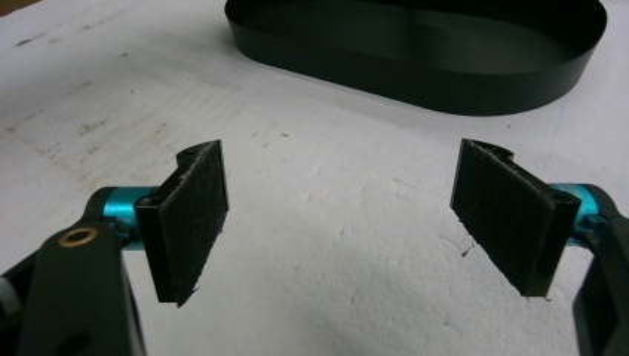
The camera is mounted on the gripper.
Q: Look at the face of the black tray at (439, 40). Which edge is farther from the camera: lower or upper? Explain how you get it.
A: Normal (right, down, forward): x=-0.13, y=-0.64, z=-0.76
Result: the upper edge
